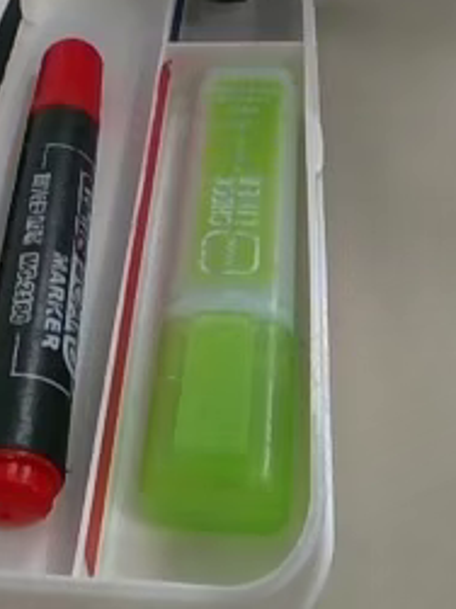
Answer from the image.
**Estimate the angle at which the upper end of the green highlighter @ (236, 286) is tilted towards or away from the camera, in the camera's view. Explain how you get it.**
Ends: upper (254, 64); lower (215, 532)
Axis, lower to upper (right, down, forward): (0.07, -0.78, 0.62)
Result: 42 deg away from the camera

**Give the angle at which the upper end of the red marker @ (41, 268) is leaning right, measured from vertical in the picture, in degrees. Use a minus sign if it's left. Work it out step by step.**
Ends: upper (77, 39); lower (2, 525)
Result: 9

